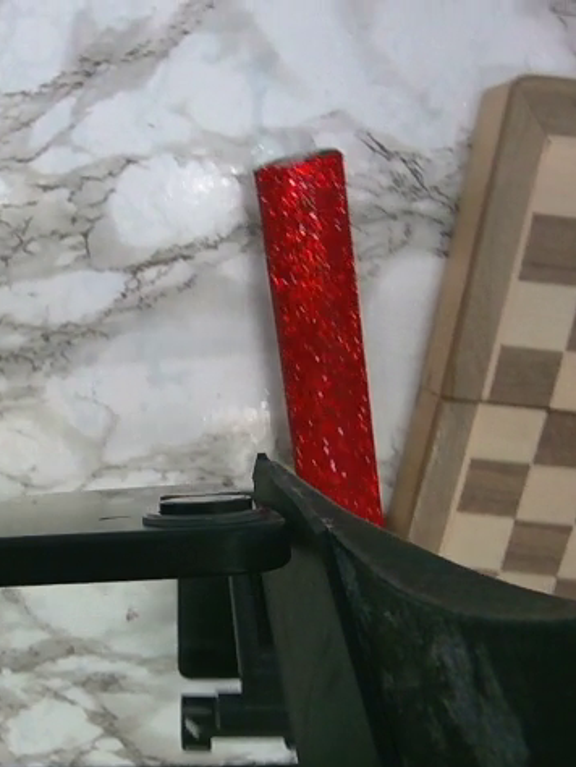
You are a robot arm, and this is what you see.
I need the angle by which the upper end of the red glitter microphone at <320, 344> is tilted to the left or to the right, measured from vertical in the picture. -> 8° left
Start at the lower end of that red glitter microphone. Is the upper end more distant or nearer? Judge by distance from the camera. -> nearer
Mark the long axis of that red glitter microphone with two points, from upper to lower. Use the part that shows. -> <294, 157> and <345, 527>
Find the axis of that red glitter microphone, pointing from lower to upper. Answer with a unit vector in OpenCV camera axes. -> (-0.14, -0.96, -0.23)
